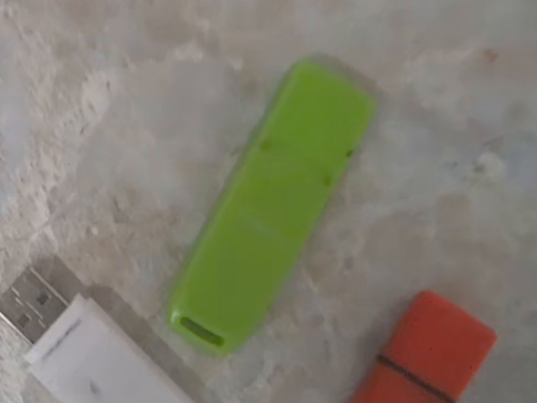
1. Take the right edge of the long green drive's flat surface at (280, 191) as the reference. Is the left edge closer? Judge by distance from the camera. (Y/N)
Y
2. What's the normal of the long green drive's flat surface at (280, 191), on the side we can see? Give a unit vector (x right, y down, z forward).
[0.30, 0.04, -0.95]
